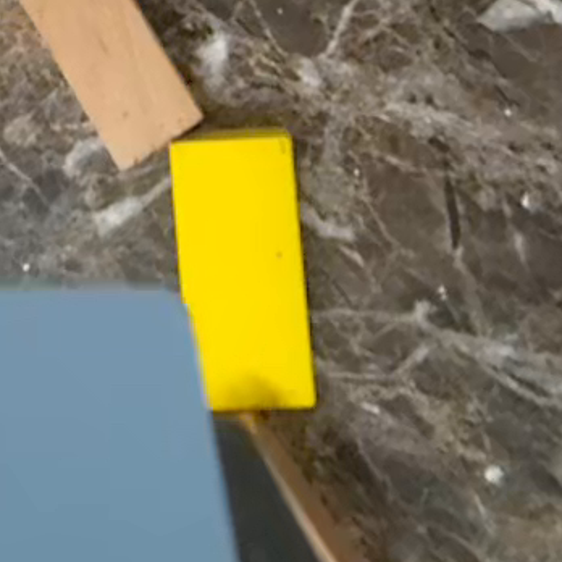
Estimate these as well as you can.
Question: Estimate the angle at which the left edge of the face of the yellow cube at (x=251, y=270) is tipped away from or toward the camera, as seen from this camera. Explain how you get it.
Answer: Normal (right, down, forward): [0.11, 0.26, -0.96]
Result: Toward the camera by 5°

